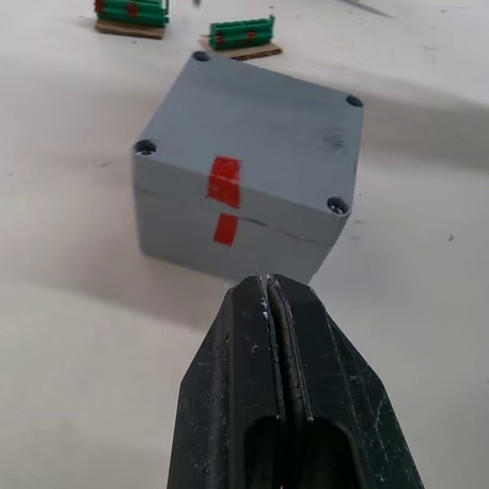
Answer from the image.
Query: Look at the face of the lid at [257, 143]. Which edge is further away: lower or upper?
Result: the upper edge
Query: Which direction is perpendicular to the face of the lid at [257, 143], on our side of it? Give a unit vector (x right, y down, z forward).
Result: x=0.19, y=-0.59, z=-0.78
